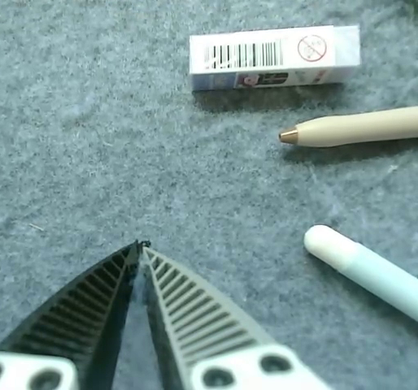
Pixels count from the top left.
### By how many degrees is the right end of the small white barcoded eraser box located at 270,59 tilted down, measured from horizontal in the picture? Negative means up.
-3

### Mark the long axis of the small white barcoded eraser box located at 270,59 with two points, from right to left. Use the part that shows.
361,55 and 189,63

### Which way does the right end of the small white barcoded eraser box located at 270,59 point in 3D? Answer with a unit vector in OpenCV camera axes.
x=1.00, y=0.00, z=0.02

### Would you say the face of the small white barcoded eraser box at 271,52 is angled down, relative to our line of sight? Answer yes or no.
No.

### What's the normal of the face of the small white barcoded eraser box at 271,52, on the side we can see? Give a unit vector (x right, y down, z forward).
x=0.00, y=-0.10, z=-1.00

